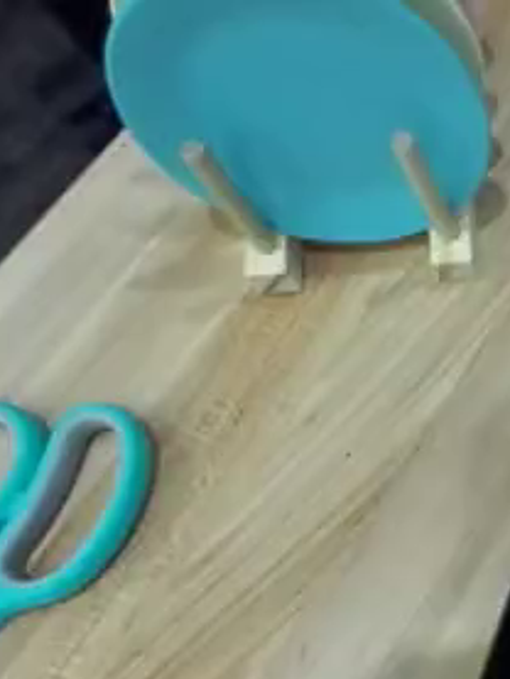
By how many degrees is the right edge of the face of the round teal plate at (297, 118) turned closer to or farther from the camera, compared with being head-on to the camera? closer by 11°
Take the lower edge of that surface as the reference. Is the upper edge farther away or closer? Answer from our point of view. closer
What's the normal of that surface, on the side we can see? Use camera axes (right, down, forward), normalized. x=-0.13, y=0.80, z=-0.58
